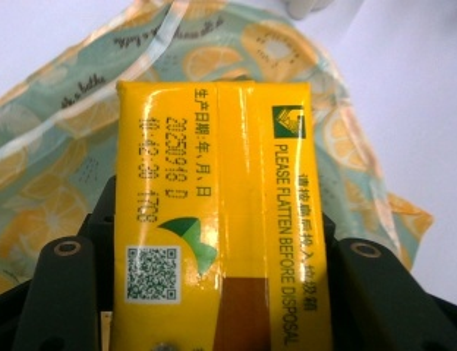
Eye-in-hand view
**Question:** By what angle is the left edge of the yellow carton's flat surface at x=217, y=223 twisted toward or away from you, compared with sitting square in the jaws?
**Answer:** Toward by 3°.

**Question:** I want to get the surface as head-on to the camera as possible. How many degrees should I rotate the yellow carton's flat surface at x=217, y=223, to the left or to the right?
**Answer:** Turn it left by 11°.

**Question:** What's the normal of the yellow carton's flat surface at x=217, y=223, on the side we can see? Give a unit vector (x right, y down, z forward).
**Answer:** [0.23, -0.22, -0.95]

